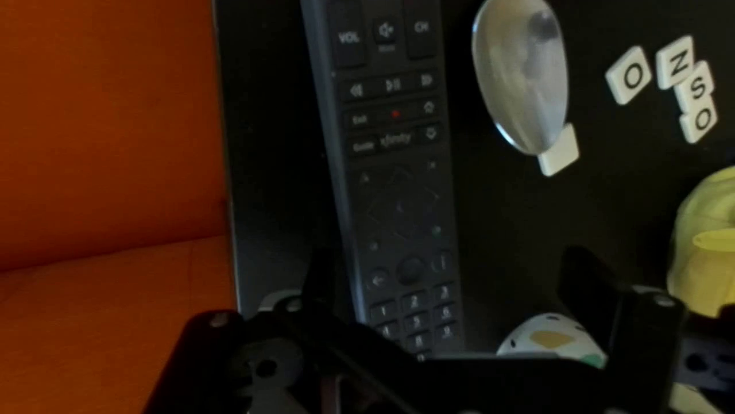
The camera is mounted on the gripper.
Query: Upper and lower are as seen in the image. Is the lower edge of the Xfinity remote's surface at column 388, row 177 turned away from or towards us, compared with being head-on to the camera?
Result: away from us
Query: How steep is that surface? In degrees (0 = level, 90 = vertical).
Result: 4°
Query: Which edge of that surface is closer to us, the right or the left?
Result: the left edge
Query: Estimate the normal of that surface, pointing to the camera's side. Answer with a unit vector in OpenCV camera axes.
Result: (0.35, 0.29, -0.89)
